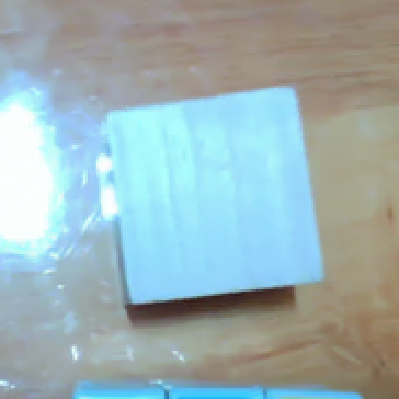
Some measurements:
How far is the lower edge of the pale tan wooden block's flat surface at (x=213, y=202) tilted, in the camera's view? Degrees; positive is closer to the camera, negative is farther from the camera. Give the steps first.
Normal (right, down, forward): x=0.11, y=-0.12, z=-0.99
Result: 7
